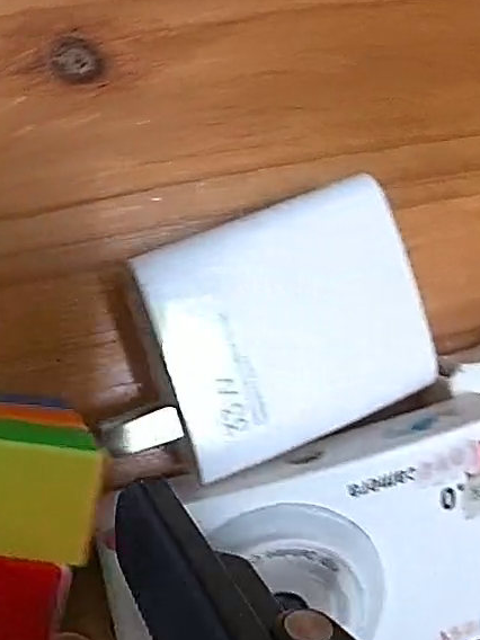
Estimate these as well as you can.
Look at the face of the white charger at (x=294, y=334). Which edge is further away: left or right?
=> right
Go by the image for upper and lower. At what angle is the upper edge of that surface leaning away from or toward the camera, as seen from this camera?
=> 0°
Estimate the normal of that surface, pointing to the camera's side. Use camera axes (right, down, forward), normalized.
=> x=0.28, y=-0.02, z=-0.96
